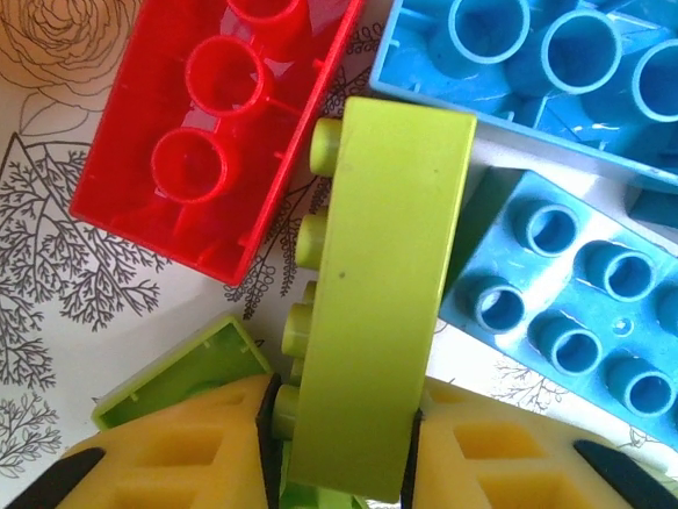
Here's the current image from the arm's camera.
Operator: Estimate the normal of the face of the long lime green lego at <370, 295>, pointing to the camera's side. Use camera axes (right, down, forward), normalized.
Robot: [-0.02, 0.22, -0.97]
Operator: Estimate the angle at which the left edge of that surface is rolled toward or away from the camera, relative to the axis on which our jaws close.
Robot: away from the camera by 2 degrees
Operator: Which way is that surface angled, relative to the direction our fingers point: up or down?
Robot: up
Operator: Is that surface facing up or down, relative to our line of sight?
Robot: down
